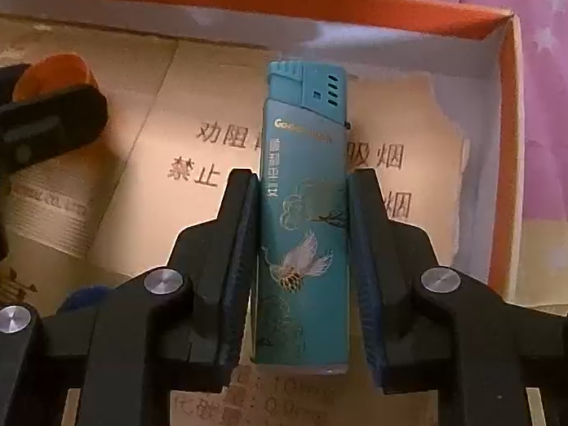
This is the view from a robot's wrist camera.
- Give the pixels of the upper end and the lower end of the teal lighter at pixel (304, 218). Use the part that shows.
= (307, 59) and (302, 375)
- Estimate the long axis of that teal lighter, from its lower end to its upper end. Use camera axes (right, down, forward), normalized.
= x=0.03, y=-0.96, z=0.29
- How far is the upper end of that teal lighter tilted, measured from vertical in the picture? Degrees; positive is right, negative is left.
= 1
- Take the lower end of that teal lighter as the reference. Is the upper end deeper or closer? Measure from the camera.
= Deeper.
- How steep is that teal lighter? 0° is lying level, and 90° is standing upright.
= 0 deg.
